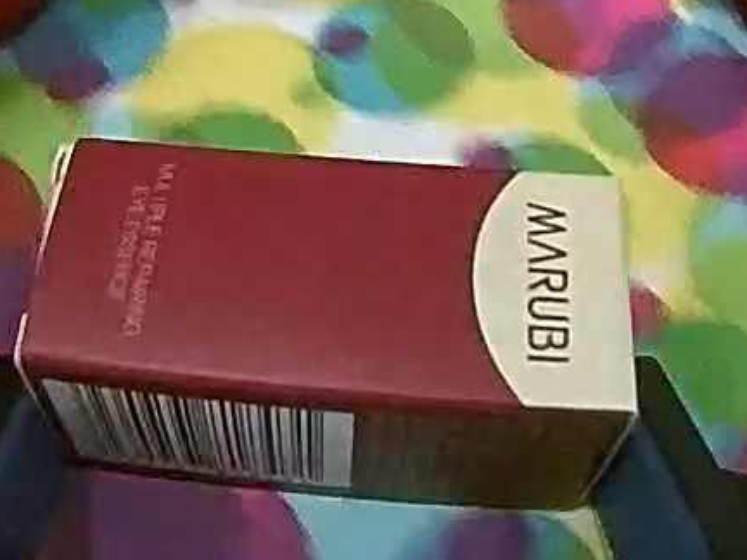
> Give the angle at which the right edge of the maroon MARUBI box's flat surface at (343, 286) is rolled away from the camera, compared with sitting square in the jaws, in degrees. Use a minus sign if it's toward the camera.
0
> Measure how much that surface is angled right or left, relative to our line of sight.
right by 2°
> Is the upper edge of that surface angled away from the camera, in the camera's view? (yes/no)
yes
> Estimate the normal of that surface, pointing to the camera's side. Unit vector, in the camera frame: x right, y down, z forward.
(0.05, -0.45, -0.89)
